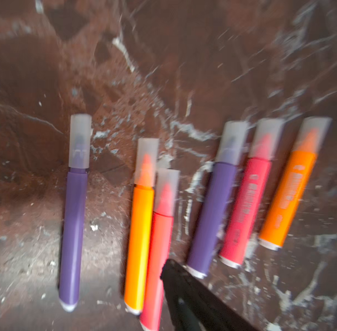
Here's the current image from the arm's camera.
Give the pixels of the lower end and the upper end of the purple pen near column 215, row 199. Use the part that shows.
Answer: column 193, row 276 and column 238, row 121
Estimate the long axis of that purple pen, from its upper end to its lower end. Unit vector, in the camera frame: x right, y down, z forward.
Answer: [-0.26, 0.96, -0.13]
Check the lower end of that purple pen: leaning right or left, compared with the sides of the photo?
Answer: left
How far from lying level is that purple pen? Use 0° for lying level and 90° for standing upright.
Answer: 1 degree
